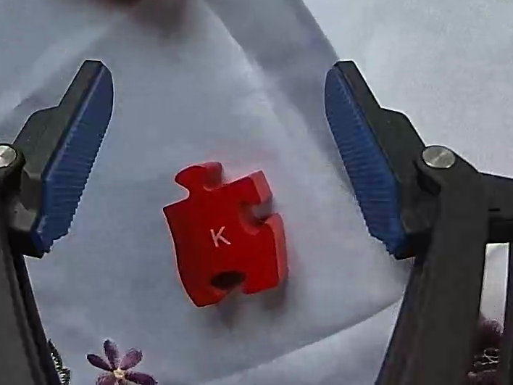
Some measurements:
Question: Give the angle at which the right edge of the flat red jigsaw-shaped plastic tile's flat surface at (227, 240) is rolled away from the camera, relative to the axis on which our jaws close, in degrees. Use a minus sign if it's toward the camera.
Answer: -18

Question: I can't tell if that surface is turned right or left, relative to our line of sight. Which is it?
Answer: Left.

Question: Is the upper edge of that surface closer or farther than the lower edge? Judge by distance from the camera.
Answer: Closer.

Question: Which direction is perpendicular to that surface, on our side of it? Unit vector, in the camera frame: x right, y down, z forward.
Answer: x=-0.22, y=0.14, z=-0.96

